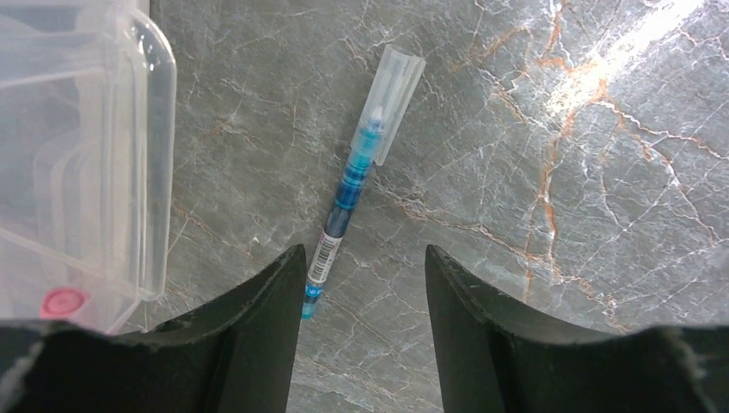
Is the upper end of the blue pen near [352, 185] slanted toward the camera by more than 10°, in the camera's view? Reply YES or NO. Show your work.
Ends: upper [406, 50]; lower [300, 316]
Axis, lower to upper (right, down, forward): [0.34, -0.78, -0.52]
Result: YES

